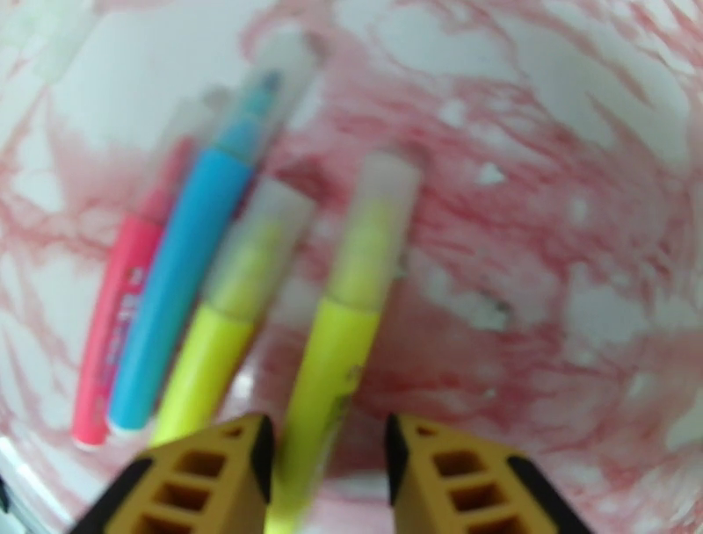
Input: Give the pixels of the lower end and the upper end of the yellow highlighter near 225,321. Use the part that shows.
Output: 169,454 and 290,187
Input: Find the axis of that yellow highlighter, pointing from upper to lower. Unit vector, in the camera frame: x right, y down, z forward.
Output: x=-0.45, y=0.89, z=0.02
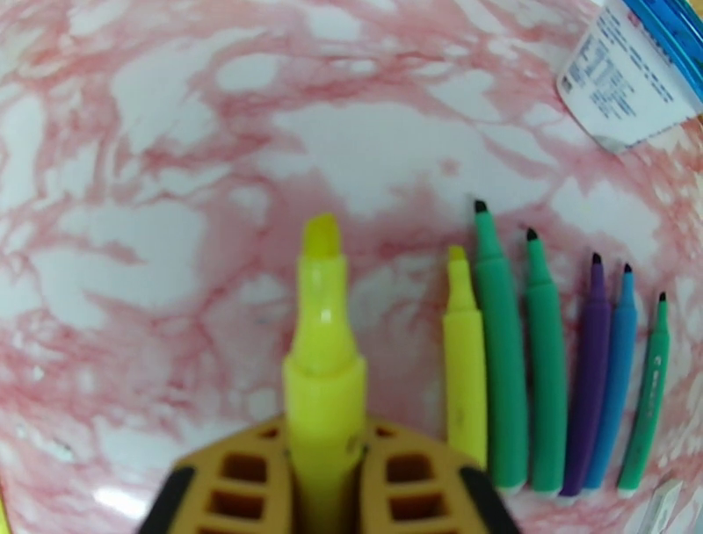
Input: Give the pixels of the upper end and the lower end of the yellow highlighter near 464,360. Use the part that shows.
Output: 453,246 and 466,471
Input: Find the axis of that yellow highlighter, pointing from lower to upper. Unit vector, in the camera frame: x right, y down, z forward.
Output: x=-0.05, y=-0.96, z=0.26
